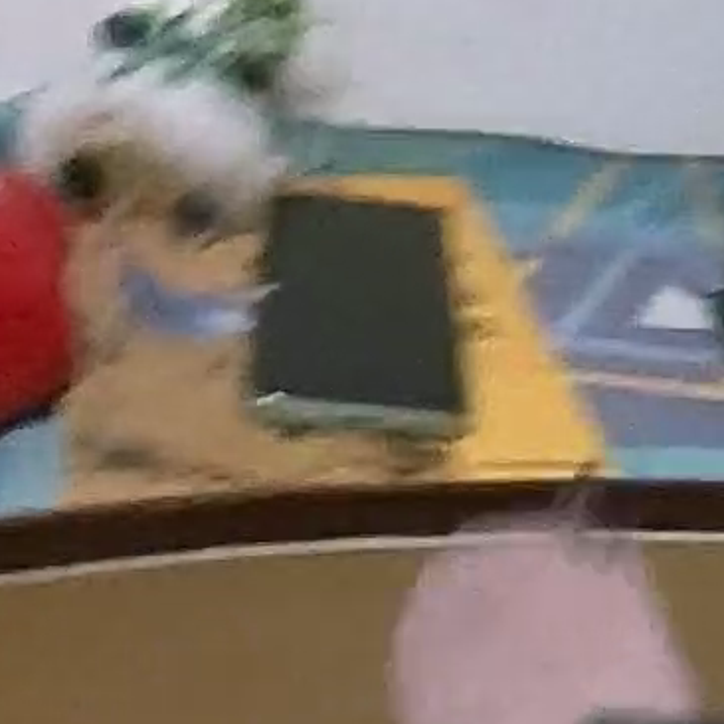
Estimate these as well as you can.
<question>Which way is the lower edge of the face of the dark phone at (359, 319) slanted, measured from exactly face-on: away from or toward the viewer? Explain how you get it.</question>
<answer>Normal (right, down, forward): (0.18, -0.85, -0.49)
Result: toward</answer>
